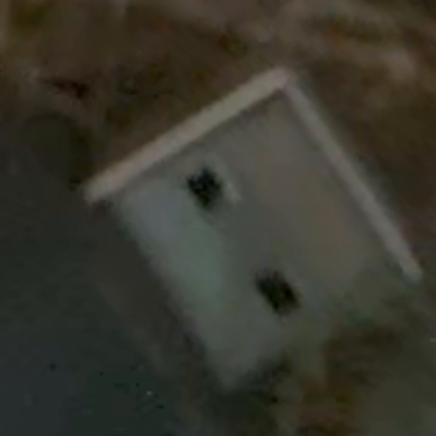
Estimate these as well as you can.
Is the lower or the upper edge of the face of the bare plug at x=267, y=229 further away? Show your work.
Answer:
Normal (right, down, forward): (0.13, 0.38, -0.92)
Result: the lower edge
